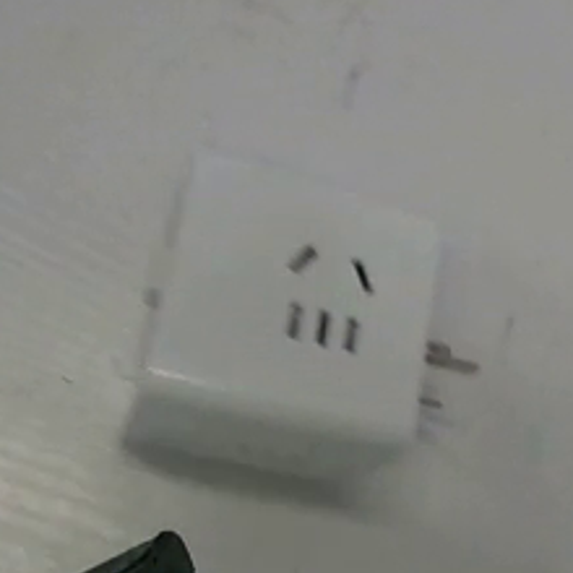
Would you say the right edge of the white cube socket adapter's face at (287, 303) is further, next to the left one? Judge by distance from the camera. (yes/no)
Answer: yes
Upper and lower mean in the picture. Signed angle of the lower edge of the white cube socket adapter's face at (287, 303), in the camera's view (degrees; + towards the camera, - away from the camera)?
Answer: 17
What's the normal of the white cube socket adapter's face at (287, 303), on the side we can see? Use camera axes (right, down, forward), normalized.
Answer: (0.20, -0.31, -0.93)
